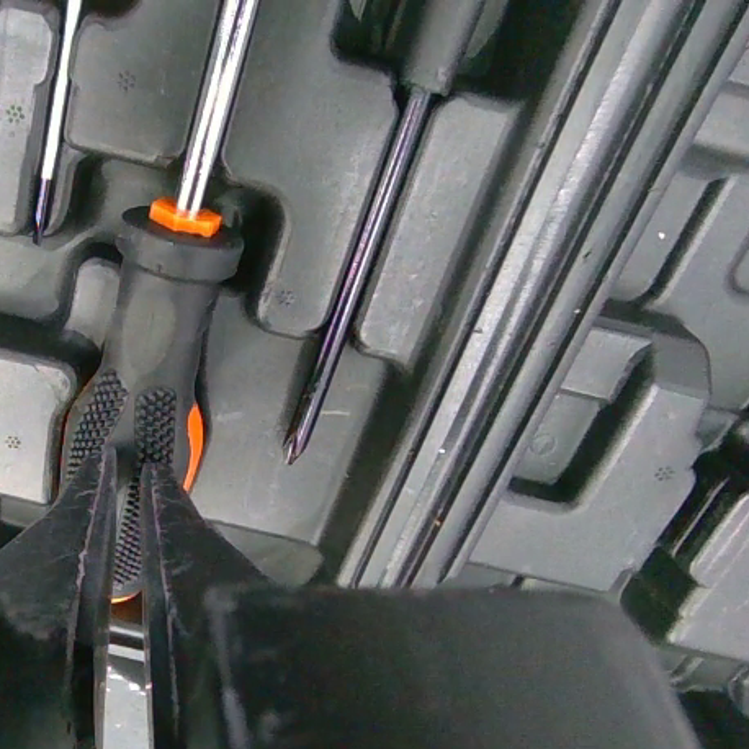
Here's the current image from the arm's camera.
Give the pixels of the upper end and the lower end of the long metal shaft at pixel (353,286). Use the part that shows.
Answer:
(424,89) and (289,462)
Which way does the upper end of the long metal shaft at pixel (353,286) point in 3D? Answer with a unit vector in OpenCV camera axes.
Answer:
x=0.33, y=-0.86, z=-0.39
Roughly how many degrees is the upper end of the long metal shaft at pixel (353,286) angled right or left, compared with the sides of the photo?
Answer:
right by 20 degrees
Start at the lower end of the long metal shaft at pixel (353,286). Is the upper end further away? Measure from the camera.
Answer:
no
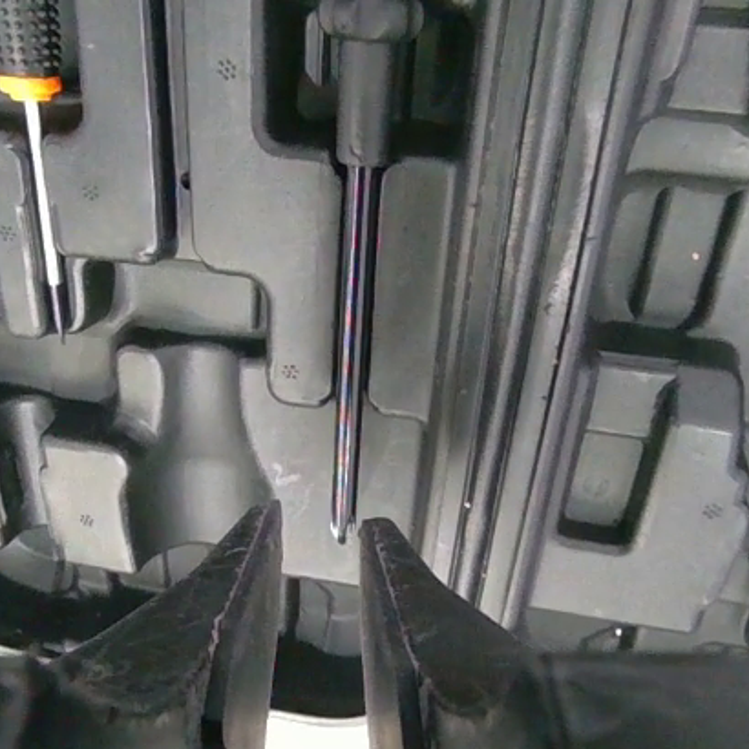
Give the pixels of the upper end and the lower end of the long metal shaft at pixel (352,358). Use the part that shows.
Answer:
(361,166) and (342,541)
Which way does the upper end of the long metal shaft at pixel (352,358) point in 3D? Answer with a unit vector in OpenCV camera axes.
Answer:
x=0.06, y=-0.88, z=-0.47
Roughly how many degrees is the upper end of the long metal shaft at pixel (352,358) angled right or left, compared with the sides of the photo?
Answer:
right by 3 degrees
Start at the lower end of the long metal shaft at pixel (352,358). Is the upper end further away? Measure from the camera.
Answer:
no
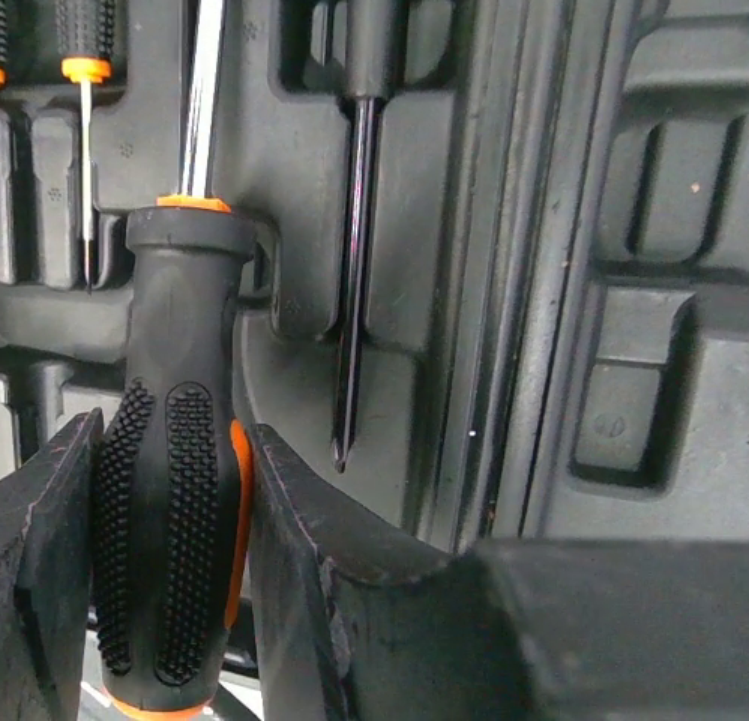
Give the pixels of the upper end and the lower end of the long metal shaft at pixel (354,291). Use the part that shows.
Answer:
(368,98) and (341,472)
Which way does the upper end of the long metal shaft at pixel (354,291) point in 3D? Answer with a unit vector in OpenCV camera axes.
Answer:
x=0.08, y=-0.94, z=-0.32
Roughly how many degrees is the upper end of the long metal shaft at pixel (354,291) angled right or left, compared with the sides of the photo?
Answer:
right by 4 degrees
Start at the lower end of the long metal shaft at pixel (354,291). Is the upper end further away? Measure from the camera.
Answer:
no
